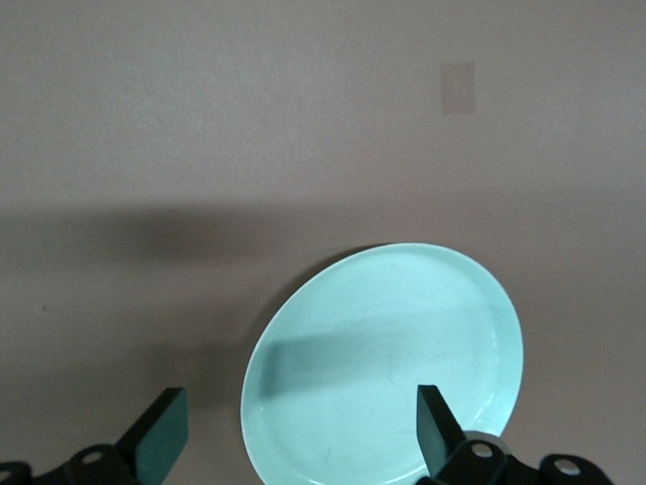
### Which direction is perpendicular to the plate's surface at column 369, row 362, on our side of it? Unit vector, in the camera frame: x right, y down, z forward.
x=0.27, y=0.17, z=-0.95

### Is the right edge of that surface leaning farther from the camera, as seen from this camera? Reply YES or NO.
YES

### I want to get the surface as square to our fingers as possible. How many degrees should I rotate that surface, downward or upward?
Turn it 6 deg up

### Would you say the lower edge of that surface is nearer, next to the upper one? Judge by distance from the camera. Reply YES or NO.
NO

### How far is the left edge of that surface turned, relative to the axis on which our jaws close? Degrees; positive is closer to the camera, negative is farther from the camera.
16

